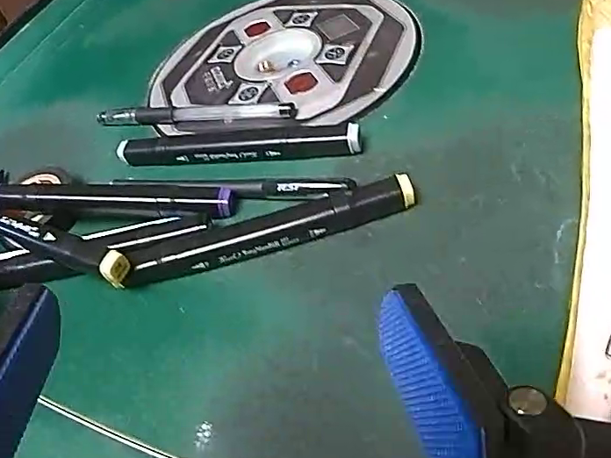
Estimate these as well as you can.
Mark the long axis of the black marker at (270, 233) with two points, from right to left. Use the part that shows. (414, 187) and (125, 273)
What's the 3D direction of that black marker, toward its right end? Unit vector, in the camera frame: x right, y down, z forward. x=0.96, y=-0.29, z=-0.05
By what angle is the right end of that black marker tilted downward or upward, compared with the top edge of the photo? upward by 17°
